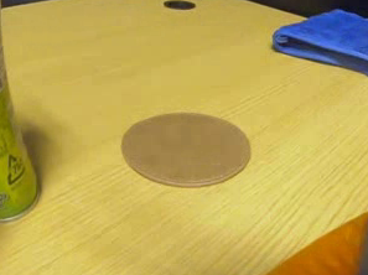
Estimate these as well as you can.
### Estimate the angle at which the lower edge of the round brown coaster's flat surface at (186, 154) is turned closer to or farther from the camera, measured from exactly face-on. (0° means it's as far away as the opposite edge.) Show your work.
Normal (right, down, forward): (0.00, -0.84, -0.55)
Result: closer to the camera by 54 degrees

